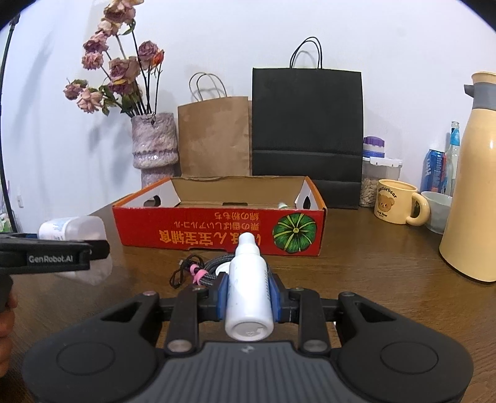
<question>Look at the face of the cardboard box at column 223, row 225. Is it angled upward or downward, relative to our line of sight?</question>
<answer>Downward.</answer>
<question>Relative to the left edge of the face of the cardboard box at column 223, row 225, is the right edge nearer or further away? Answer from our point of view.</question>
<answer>Nearer.</answer>
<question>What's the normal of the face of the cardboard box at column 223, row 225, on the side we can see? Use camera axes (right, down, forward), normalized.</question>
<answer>[-0.13, 0.35, -0.93]</answer>
